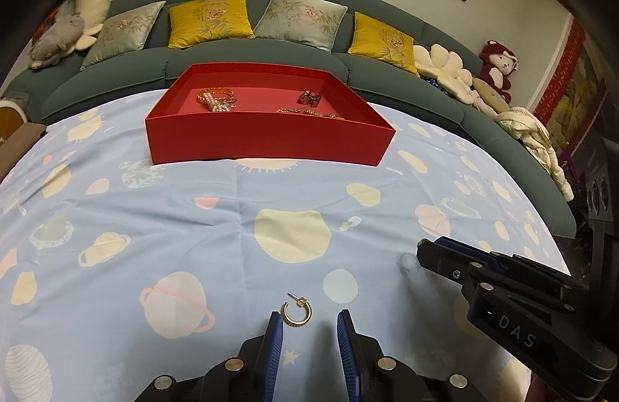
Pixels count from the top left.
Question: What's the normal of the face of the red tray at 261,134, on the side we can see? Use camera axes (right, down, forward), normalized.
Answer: (0.22, 0.72, -0.66)

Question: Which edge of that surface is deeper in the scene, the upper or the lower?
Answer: The lower edge

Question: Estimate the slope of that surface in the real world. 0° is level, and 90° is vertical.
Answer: 88°

